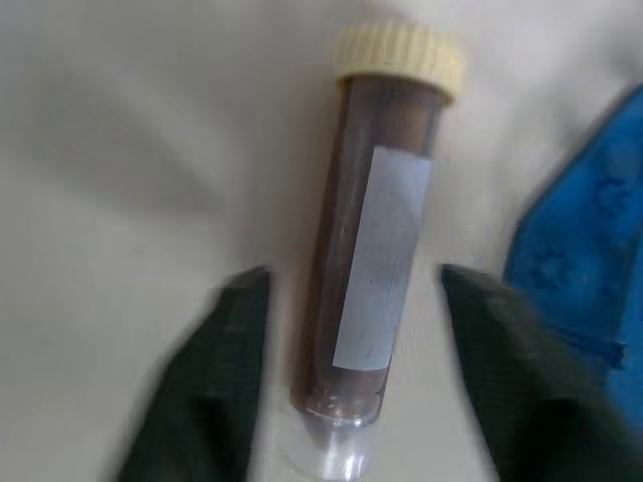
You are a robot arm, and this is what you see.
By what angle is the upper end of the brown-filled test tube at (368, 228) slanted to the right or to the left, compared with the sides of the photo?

9 degrees to the right.

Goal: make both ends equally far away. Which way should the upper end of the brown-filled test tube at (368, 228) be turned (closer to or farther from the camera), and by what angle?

Turn it 4 degrees farther from the camera.

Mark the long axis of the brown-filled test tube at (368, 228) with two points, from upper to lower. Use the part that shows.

(402, 22) and (335, 424)

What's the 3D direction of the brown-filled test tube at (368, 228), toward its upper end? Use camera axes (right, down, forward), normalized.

[0.15, -0.98, -0.11]

